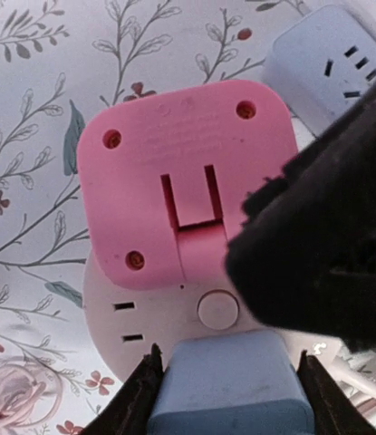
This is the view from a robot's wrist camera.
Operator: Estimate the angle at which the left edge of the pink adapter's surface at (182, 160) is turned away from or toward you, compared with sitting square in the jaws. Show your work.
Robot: Normal (right, down, forward): x=-0.05, y=0.07, z=-1.00
Line between the fingertips: x=0.99, y=0.00, z=-0.14
Result: toward by 5 degrees
